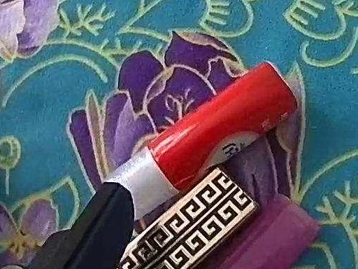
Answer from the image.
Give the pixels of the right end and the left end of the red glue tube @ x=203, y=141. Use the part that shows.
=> x=286, y=83 and x=119, y=199
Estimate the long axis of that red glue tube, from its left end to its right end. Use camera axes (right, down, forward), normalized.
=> [0.82, -0.57, -0.09]
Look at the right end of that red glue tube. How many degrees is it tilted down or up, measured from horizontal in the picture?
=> up by 35 degrees
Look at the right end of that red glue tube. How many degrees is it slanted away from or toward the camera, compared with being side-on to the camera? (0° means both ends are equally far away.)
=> toward by 3 degrees
